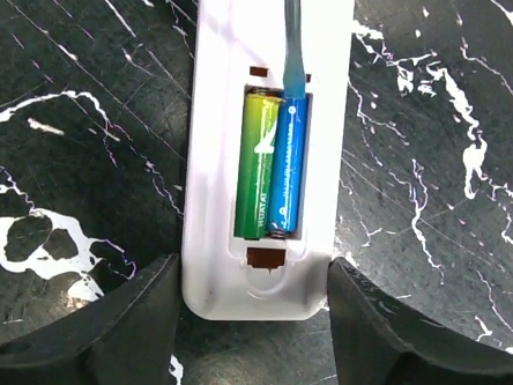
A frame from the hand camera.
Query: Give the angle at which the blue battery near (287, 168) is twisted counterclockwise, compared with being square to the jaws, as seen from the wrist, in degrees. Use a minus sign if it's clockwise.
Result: -4
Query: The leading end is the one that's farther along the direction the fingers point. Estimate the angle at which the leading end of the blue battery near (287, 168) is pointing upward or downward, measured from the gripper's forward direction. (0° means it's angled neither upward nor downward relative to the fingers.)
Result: 48 deg upward
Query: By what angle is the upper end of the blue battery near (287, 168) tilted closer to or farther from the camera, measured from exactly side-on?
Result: 2 deg closer to the camera
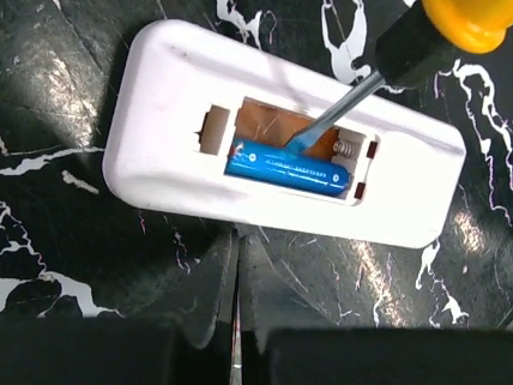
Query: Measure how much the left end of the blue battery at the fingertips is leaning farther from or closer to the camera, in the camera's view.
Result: 32 deg closer to the camera
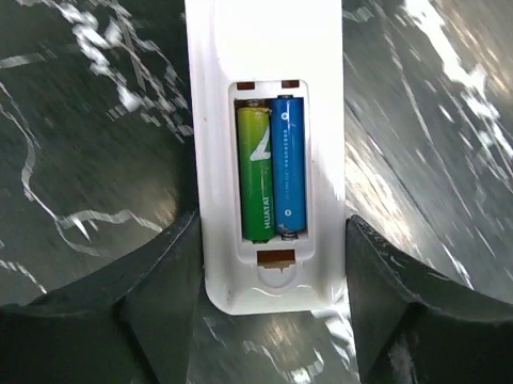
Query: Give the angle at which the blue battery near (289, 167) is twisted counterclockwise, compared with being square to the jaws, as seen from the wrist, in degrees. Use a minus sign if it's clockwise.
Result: 4
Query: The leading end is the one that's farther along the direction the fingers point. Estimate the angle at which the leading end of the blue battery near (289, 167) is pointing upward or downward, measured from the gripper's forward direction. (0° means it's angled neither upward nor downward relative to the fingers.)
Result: 49 deg upward
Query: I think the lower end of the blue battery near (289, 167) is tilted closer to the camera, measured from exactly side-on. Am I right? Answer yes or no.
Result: No
